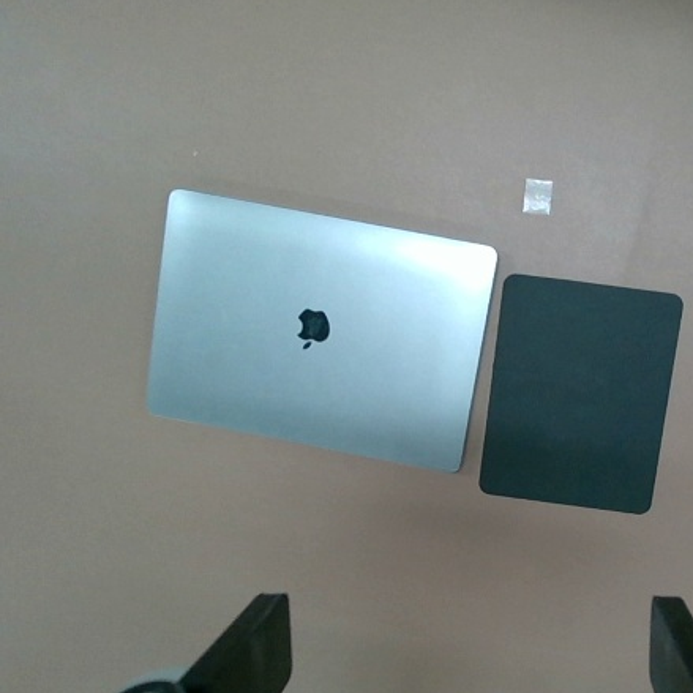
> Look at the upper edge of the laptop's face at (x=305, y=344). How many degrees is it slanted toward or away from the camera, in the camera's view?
Toward the camera by 5°
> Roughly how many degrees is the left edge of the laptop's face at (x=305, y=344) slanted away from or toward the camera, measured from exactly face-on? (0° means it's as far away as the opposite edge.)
Away from the camera by 22°
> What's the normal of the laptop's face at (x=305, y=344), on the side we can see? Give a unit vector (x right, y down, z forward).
(-0.31, 0.09, -0.95)
